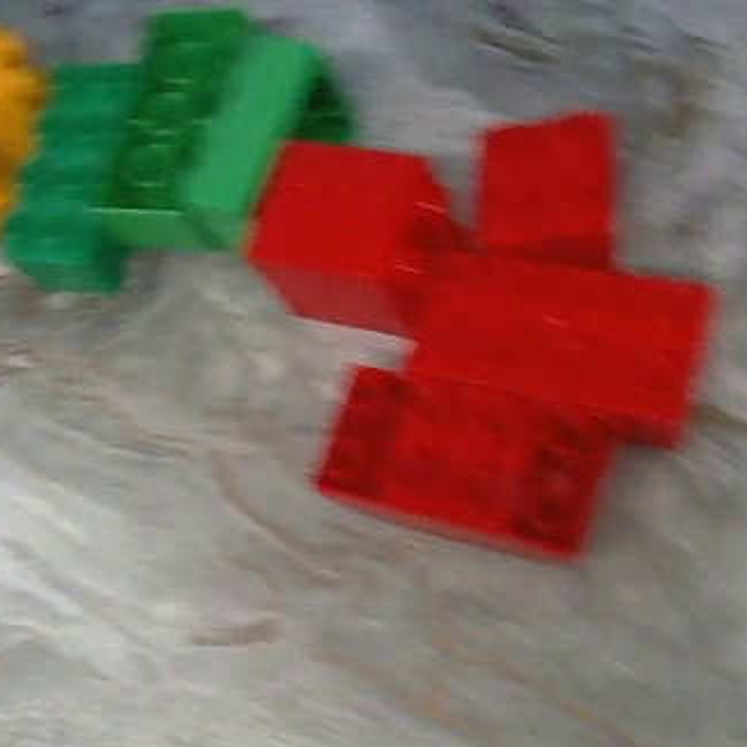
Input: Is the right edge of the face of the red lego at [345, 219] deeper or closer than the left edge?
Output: closer
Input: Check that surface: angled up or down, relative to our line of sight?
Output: up
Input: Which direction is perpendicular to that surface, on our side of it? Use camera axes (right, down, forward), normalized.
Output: [-0.31, -0.35, -0.88]
